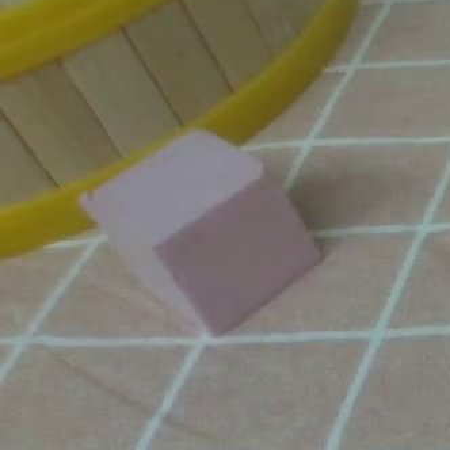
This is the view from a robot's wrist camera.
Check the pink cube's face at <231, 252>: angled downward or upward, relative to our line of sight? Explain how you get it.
Normal (right, down, forward): x=0.51, y=0.38, z=-0.77
Result: Down
